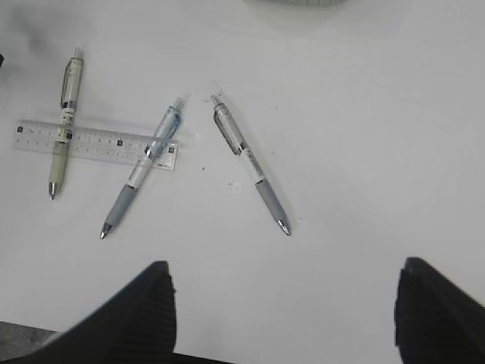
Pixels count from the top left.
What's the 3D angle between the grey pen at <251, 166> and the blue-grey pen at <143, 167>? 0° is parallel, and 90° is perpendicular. 60 degrees
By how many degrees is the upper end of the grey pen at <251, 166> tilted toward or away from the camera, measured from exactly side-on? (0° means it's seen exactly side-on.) 13 degrees away from the camera
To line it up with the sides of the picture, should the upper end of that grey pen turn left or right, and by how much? Turn it 30 degrees right
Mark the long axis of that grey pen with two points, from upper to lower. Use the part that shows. <211, 96> and <291, 234>
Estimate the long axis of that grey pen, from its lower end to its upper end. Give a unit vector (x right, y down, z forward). x=-0.49, y=-0.85, z=0.20
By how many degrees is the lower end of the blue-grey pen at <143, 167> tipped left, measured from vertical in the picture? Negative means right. 31
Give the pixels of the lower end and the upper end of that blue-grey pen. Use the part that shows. <101, 238> and <183, 100>
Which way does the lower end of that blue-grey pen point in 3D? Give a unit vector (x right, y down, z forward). x=-0.50, y=0.87, z=-0.02
